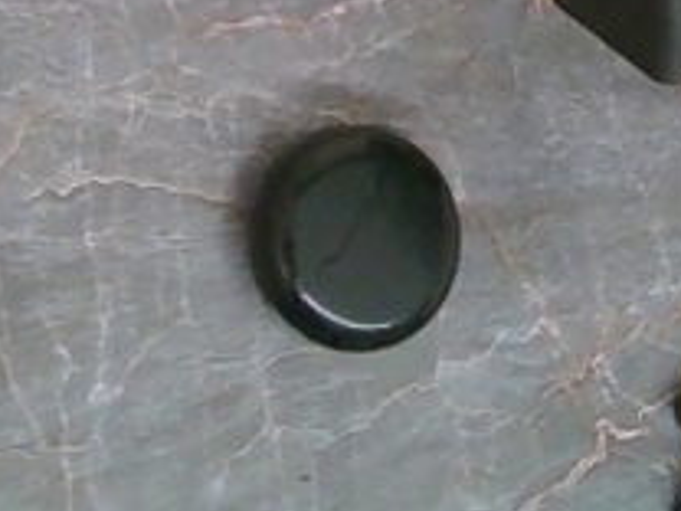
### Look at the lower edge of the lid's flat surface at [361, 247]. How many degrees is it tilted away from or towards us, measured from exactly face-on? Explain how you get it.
Normal (right, down, forward): (0.38, 0.01, -0.92)
Result: 0 deg

